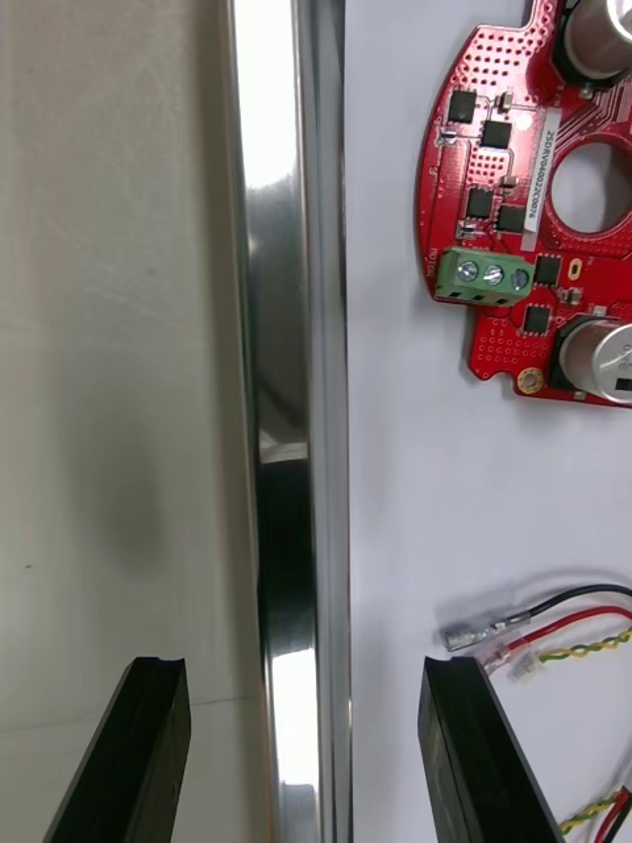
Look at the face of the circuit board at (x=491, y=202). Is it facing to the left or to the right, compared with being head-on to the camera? To the right.
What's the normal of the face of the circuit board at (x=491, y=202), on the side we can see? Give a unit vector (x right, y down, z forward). [0.09, 0.22, -0.97]
